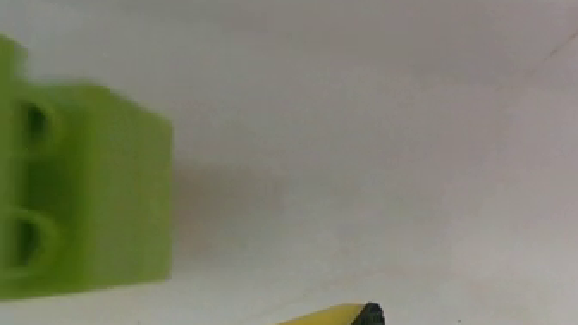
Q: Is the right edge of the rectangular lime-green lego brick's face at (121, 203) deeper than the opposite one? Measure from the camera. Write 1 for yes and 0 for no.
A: 1
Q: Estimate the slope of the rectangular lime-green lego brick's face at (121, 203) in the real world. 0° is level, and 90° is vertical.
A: 87 degrees
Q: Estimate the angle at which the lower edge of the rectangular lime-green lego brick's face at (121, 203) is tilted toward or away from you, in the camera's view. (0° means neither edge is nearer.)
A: toward by 5 degrees
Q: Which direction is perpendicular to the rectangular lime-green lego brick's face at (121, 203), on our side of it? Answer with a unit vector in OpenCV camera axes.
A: [1.00, -0.03, -0.08]
